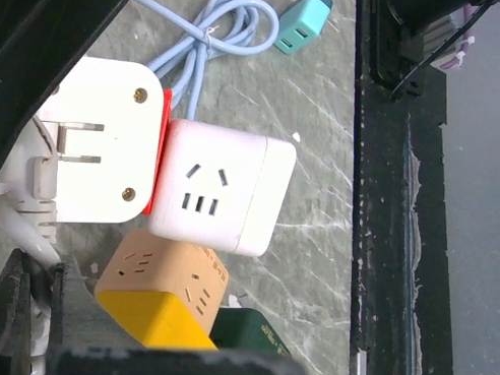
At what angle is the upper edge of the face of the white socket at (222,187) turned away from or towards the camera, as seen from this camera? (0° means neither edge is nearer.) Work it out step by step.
Normal (right, down, forward): [0.36, 0.07, -0.93]
Result: towards by 4°
